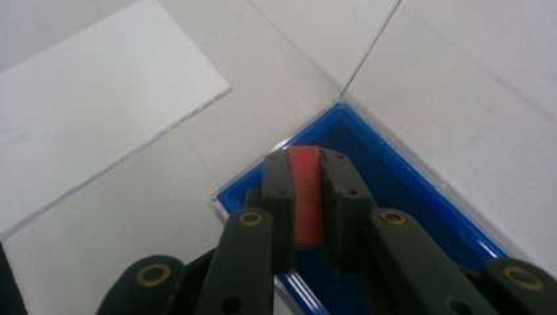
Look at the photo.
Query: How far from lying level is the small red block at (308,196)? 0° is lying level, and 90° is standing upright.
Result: 8 deg
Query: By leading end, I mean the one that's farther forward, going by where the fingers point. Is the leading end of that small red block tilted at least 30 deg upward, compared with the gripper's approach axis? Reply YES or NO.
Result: YES
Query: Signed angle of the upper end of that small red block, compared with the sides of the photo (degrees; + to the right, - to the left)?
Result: -5
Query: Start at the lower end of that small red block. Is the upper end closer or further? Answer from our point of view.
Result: further
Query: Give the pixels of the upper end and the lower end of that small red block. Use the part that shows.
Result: (304,145) and (312,248)
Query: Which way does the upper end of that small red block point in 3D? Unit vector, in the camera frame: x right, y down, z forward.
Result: [-0.02, -0.87, 0.49]
